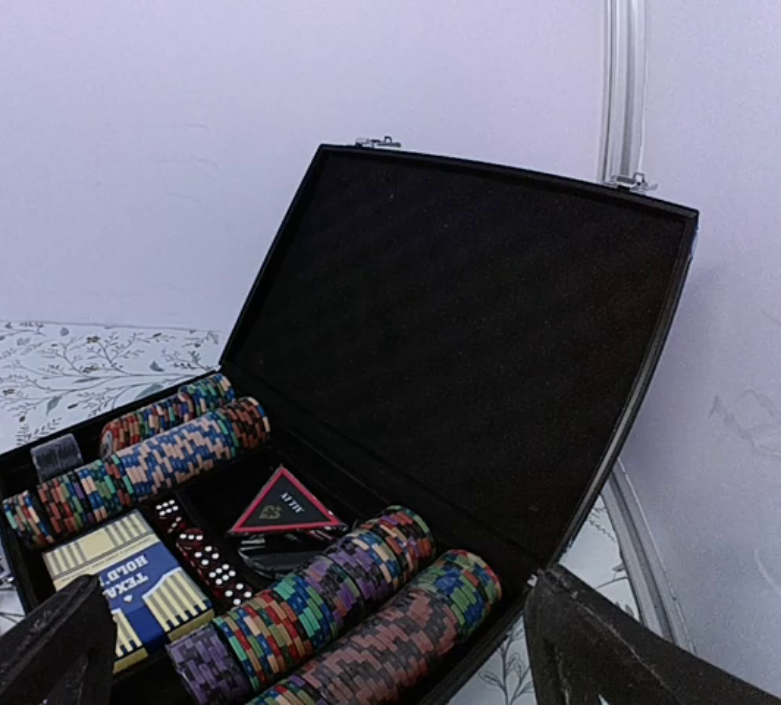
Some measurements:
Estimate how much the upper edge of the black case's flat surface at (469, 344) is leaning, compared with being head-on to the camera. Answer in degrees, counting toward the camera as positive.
-16

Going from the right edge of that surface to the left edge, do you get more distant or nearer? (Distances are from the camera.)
more distant

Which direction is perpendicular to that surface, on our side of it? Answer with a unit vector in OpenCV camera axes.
[-0.53, -0.24, -0.82]

